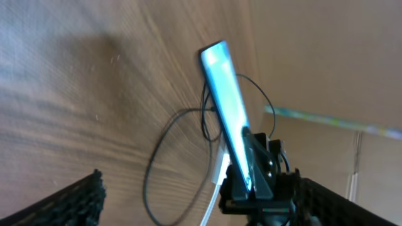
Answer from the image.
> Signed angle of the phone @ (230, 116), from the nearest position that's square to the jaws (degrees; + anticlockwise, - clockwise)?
15
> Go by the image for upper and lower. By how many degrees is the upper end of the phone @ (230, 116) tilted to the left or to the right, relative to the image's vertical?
13° to the left
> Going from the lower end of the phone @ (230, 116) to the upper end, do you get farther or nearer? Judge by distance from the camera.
nearer
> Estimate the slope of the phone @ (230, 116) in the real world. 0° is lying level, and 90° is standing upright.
16°
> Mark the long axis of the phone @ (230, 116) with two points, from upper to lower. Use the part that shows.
(213, 43) and (247, 191)
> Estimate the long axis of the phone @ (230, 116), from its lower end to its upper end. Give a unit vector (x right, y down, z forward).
x=-0.25, y=-0.94, z=-0.24
